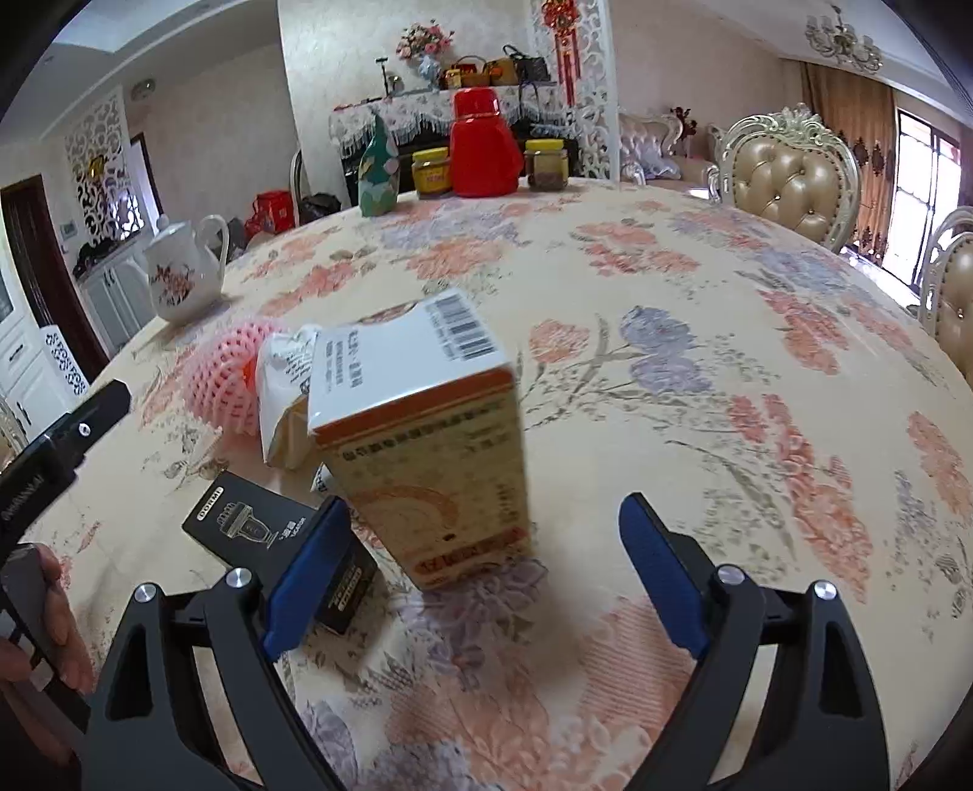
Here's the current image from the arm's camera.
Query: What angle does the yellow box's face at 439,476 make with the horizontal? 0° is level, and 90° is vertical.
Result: 88 degrees
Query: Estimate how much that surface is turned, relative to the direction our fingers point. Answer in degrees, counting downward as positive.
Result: 23
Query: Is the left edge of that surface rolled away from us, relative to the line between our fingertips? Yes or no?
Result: no
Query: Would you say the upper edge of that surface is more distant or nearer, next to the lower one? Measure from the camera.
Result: nearer
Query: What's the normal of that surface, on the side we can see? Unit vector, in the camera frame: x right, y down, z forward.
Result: x=0.32, y=0.58, z=-0.75
